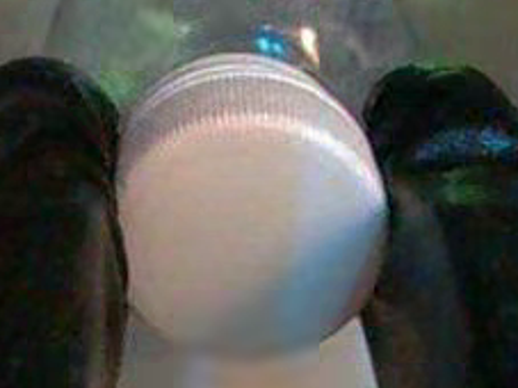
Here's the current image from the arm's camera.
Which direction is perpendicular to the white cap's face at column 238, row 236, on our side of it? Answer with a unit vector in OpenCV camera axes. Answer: x=0.01, y=0.32, z=-0.95
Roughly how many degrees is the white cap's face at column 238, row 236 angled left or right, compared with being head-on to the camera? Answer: 1 deg left
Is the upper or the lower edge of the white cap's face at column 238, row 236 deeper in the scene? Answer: The lower edge
